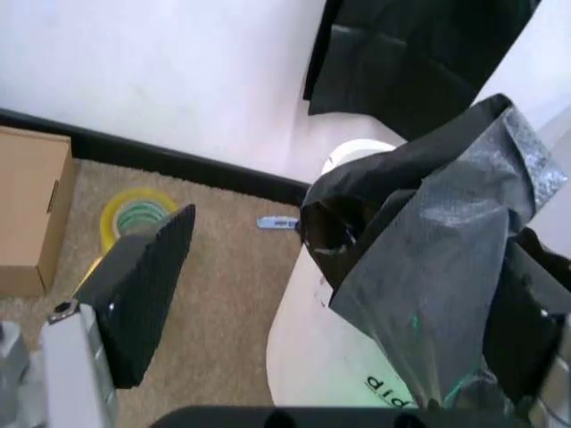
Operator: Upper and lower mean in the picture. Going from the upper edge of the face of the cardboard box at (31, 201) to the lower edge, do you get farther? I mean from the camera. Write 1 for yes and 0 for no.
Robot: 0
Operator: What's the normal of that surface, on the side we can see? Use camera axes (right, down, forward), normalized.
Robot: [0.38, -0.64, -0.67]
